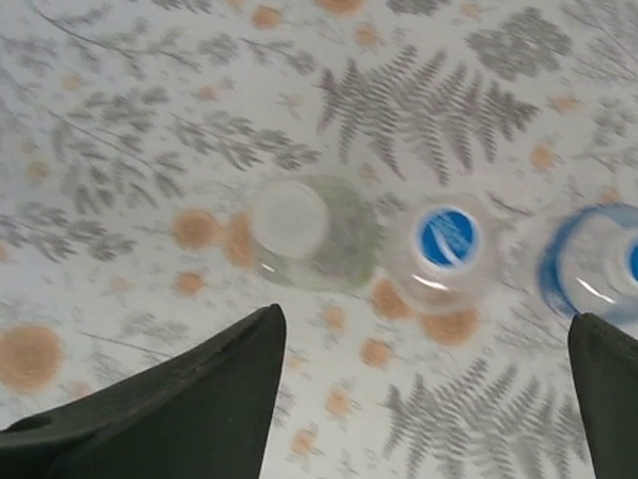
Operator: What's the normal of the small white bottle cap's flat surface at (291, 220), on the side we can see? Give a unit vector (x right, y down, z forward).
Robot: (-0.19, 0.01, -0.98)
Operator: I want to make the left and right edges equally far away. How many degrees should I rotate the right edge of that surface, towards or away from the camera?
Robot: turn it away from the camera by 13 deg
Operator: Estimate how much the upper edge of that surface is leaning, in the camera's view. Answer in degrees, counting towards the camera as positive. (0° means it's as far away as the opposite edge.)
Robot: -1
